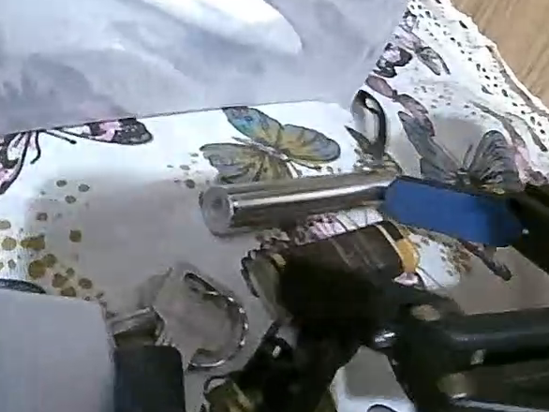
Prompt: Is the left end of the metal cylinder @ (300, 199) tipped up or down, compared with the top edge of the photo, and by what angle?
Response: Down by 11 degrees

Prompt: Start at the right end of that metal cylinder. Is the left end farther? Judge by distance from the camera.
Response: No

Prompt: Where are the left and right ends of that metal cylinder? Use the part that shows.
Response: (202, 217) and (397, 180)

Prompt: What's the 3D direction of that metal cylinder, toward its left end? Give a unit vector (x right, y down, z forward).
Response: x=-0.76, y=0.14, z=-0.63

